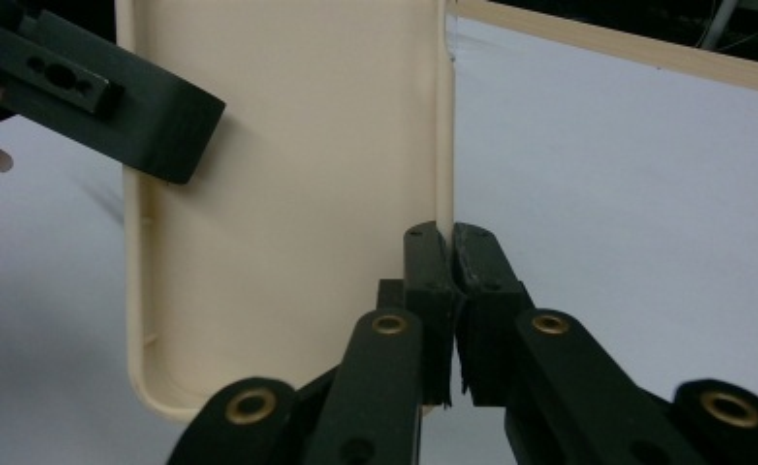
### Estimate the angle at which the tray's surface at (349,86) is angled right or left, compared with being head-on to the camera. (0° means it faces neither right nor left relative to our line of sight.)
8 degrees left

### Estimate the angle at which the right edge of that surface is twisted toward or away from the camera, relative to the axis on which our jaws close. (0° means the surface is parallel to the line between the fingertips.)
1 degree toward

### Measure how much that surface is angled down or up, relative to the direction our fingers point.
13 degrees up

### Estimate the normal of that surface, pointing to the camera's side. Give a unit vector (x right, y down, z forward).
[-0.08, 0.09, -0.99]

